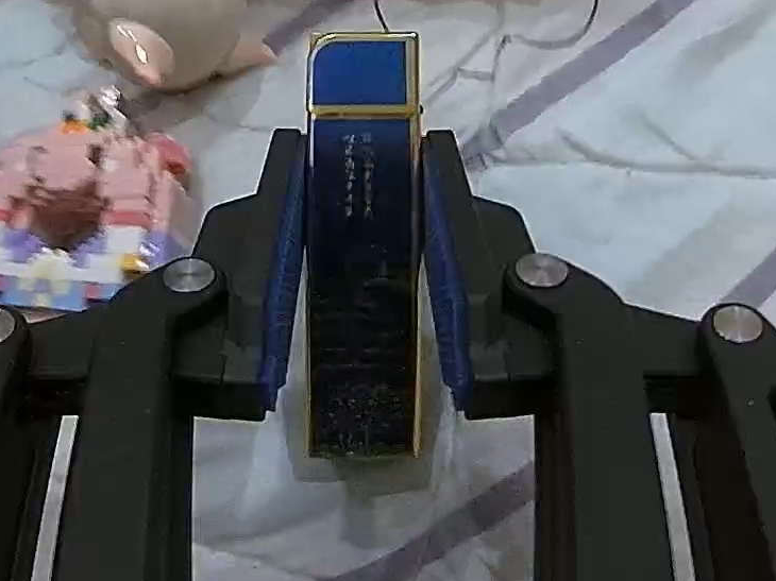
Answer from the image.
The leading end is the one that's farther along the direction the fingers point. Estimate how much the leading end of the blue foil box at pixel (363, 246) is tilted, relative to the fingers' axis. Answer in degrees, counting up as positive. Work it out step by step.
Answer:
Ends: upper (359, 34); lower (366, 456)
Axis, lower to upper (right, down, forward): [-0.02, -0.99, -0.13]
Fingers: [-0.04, -0.66, 0.75]
Result: 56
